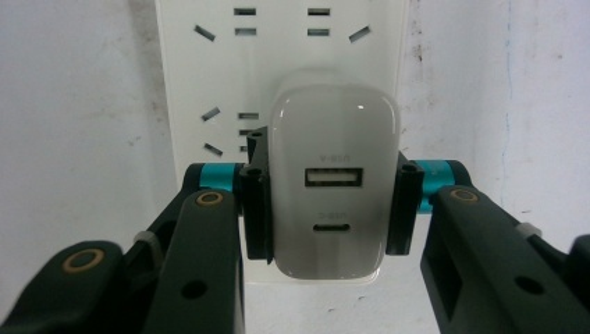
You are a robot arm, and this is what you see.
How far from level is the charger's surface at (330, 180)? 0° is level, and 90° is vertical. 2°
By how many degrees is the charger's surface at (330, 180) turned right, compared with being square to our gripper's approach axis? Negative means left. 0
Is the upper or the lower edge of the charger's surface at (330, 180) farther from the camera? lower
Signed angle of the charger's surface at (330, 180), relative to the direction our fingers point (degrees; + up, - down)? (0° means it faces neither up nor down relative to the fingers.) -2
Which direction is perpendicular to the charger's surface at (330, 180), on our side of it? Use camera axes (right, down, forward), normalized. (0.00, 0.34, -0.94)
